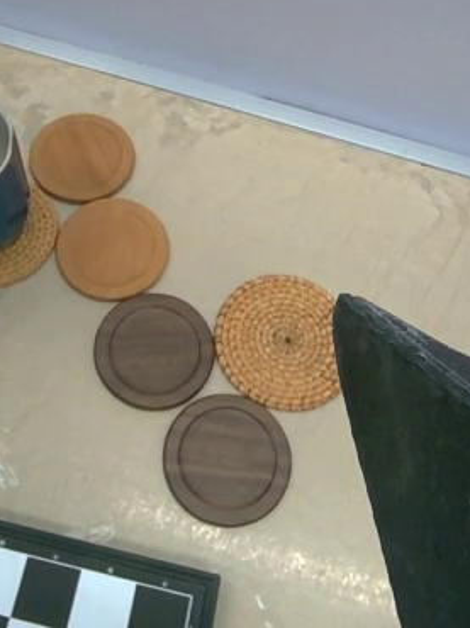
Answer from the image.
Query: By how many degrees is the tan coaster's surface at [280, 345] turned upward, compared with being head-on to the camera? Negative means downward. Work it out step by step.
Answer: Normal (right, down, forward): (0.14, -0.35, -0.93)
Result: 18
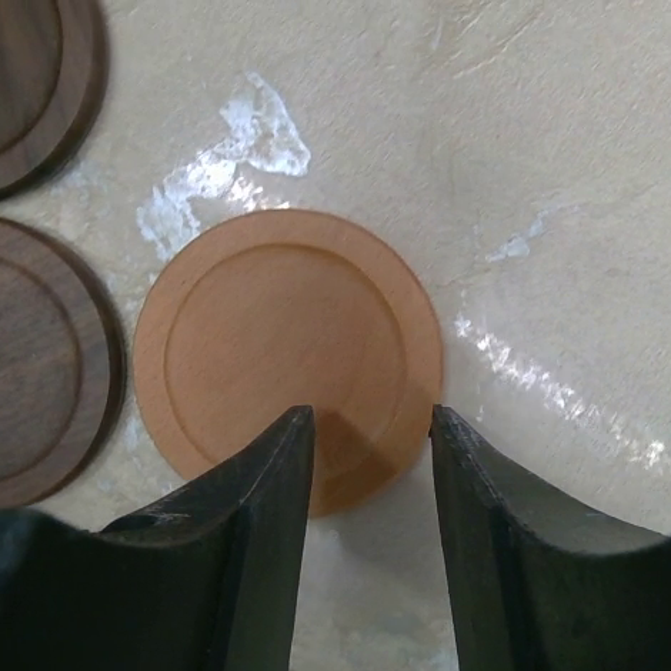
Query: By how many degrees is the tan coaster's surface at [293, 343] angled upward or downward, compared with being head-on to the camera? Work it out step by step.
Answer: Normal (right, down, forward): (-0.12, 0.02, -0.99)
Result: 2 degrees down
